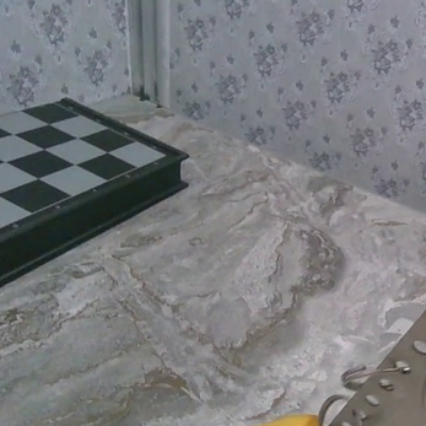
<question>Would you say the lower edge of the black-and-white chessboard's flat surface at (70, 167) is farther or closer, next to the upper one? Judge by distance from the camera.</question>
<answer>closer</answer>
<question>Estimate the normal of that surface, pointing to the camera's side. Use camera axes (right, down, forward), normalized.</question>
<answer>(0.06, -0.82, -0.57)</answer>
